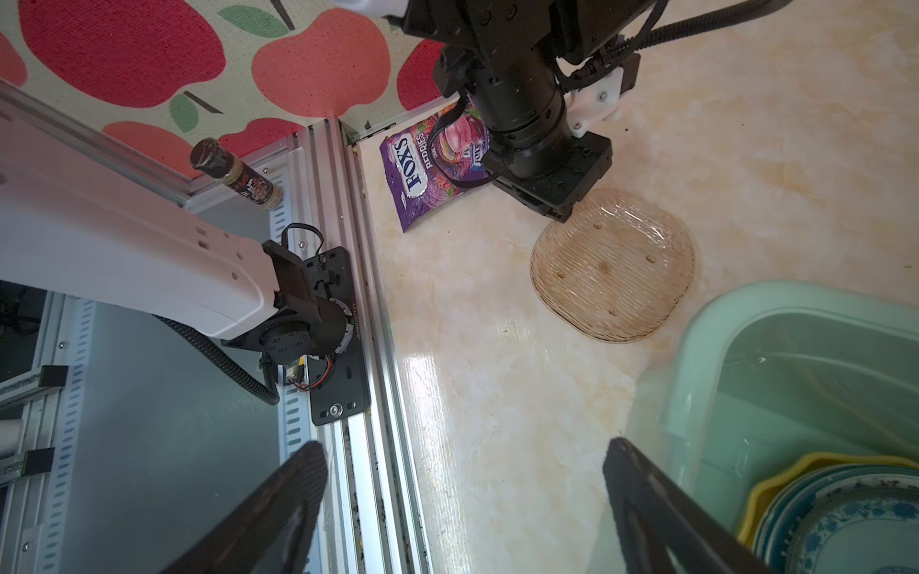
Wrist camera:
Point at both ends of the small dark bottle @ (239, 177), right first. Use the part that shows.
(278, 203) and (194, 147)
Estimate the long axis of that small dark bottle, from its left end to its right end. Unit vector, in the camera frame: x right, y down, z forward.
(0.28, 0.26, 0.92)
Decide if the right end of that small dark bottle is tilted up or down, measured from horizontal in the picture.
Down.
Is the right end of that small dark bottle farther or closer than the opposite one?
Farther.
